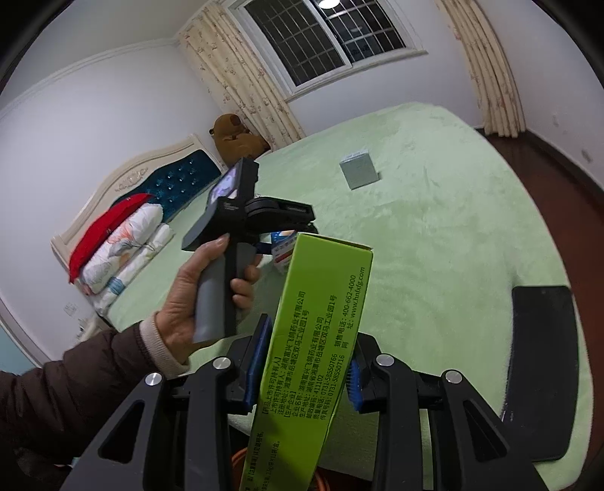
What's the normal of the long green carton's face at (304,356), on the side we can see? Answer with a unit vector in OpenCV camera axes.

(0.07, -0.24, -0.97)

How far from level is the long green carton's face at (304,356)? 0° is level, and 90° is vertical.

53°.

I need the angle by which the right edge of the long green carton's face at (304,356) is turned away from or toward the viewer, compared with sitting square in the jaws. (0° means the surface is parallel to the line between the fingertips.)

4° away from the viewer.

